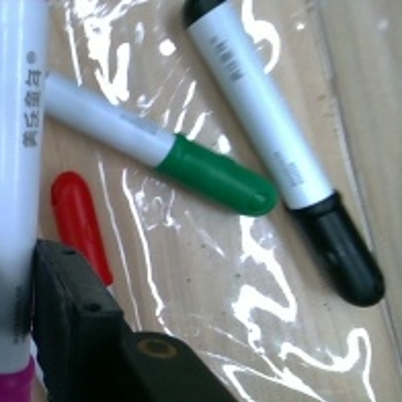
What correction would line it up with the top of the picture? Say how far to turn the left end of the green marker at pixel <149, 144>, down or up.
turn it 26° down

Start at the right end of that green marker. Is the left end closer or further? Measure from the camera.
closer

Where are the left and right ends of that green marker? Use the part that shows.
<40, 90> and <273, 206>

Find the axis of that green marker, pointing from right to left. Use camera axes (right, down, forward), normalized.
(-0.81, -0.47, -0.36)

